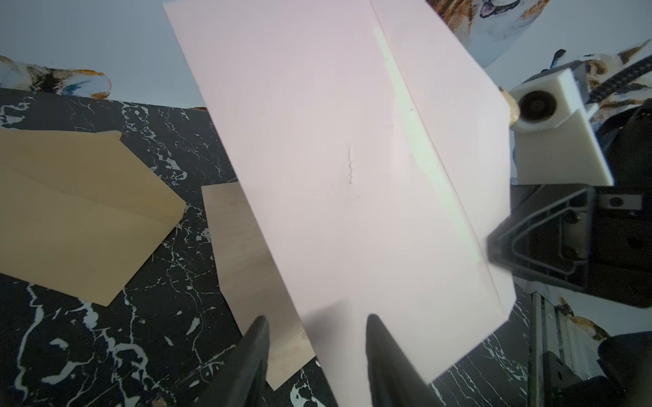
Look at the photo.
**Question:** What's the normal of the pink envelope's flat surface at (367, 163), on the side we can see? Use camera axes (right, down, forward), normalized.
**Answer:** [0.34, -0.09, -0.94]

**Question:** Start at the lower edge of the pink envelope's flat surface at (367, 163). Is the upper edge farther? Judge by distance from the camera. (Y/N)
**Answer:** Y

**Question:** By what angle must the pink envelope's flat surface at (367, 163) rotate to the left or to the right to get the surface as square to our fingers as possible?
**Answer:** turn it left by 22 degrees

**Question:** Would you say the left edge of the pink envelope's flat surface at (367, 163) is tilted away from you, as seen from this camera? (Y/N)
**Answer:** N

